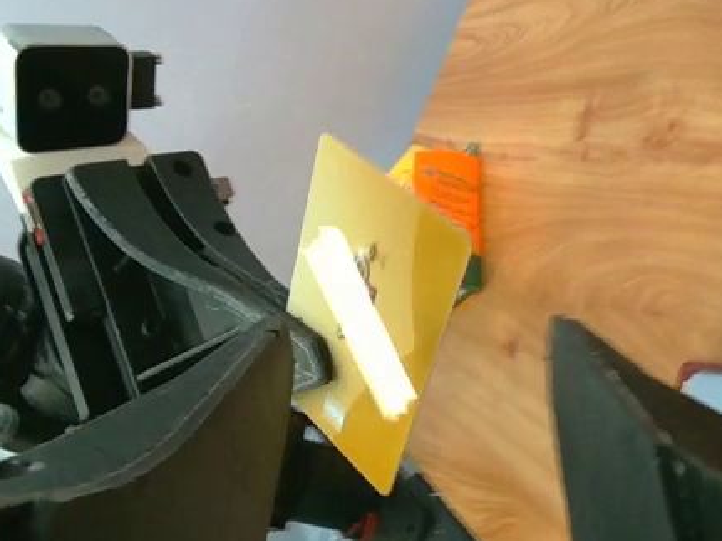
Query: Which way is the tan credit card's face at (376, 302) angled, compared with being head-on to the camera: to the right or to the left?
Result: Left
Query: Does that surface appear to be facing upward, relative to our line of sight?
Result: No
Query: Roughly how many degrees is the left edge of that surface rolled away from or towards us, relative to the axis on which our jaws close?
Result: 43 degrees away
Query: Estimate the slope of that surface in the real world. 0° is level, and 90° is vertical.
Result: 36 degrees
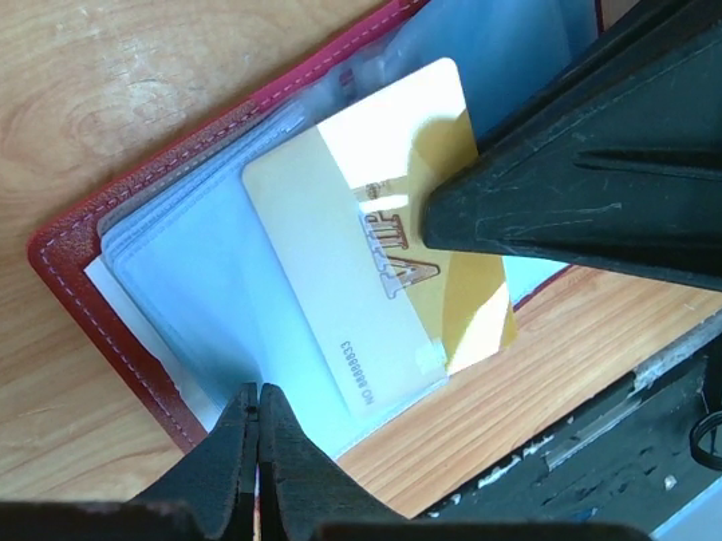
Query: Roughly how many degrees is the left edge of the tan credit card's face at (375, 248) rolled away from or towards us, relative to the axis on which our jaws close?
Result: 13 degrees towards
